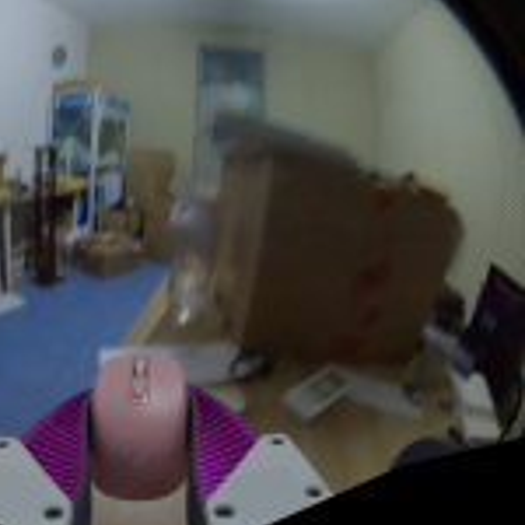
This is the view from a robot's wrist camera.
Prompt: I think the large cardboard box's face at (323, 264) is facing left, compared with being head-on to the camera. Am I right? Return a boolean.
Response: false

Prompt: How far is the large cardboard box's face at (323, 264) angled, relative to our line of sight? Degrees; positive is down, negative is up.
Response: 19

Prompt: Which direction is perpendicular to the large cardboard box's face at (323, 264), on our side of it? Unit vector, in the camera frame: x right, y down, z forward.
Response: [0.19, 0.29, -0.94]

